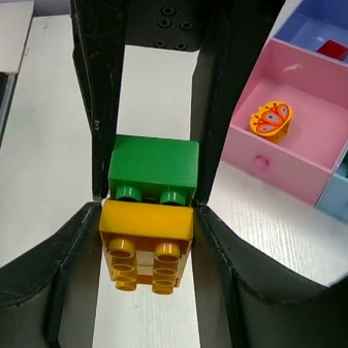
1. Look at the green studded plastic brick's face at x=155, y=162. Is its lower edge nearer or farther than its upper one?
nearer
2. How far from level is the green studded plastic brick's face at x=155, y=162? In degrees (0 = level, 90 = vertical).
5 deg
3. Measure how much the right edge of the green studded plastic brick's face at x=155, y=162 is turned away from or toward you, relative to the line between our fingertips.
0 deg
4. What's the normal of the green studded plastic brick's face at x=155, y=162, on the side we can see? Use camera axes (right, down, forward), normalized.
x=0.04, y=-0.47, z=-0.88
